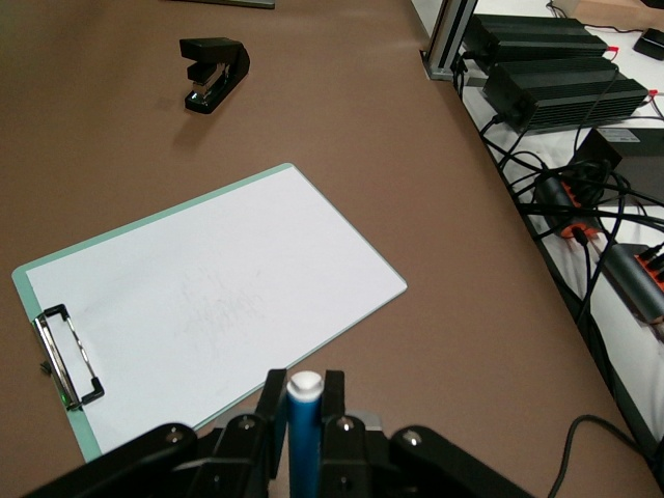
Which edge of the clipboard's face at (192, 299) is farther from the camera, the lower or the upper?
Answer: Upper
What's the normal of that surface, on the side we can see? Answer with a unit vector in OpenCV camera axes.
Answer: x=0.14, y=-0.61, z=-0.78
